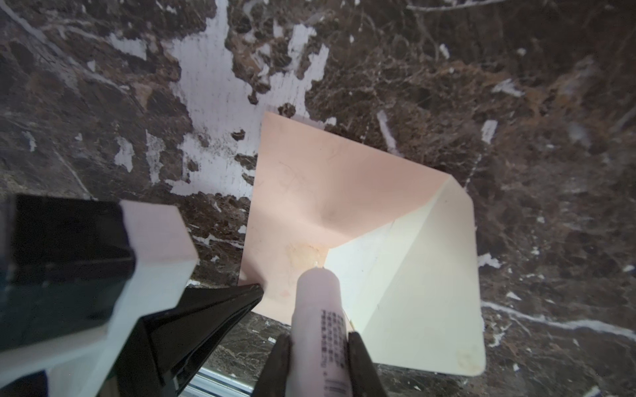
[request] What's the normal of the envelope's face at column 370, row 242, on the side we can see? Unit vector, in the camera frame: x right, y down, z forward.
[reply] [-0.14, 0.39, -0.91]
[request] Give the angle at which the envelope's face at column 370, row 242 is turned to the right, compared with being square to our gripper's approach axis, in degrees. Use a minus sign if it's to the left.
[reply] -9
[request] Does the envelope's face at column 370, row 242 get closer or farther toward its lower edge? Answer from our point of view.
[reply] Farther.
